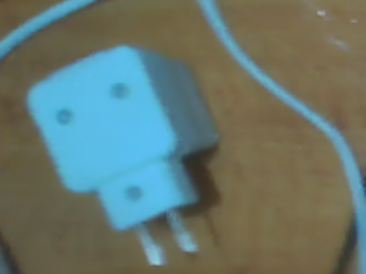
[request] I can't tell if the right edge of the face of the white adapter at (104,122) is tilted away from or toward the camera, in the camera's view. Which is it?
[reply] Toward
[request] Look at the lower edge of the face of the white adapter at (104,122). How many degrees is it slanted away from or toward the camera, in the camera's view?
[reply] 1 deg away
